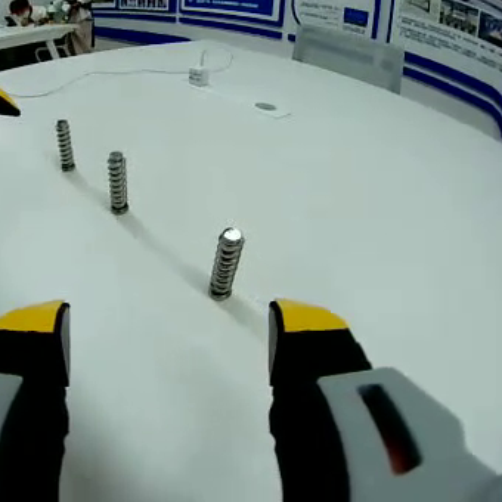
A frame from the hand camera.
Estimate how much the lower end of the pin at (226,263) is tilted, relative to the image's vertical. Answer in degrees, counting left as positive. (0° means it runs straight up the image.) 13
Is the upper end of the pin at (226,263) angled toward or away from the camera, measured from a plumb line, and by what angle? away by 2 degrees
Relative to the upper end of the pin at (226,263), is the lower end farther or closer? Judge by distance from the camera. farther
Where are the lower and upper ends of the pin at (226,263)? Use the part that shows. (217,299) and (233,227)
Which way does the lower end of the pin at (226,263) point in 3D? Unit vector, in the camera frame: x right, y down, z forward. x=-0.19, y=0.72, z=0.67
